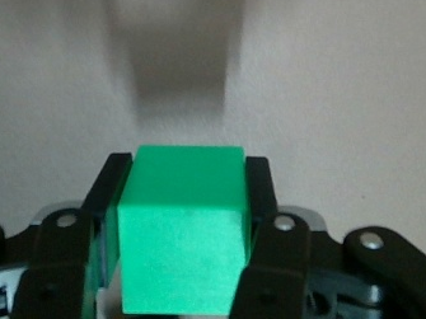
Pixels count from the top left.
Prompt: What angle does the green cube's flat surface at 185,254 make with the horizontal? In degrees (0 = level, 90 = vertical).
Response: 16°

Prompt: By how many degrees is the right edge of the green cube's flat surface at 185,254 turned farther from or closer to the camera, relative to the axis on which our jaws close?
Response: Closer to the camera by 2°

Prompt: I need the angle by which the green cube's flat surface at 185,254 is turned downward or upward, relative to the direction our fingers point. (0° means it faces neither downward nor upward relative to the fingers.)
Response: Downward by 1°

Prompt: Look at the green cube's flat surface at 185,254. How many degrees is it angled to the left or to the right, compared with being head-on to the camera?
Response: To the left by 7°

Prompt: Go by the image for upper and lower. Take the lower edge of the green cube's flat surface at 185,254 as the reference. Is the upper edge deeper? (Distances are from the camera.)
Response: No

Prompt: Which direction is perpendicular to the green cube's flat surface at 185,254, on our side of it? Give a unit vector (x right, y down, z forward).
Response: (-0.05, 0.37, -0.93)

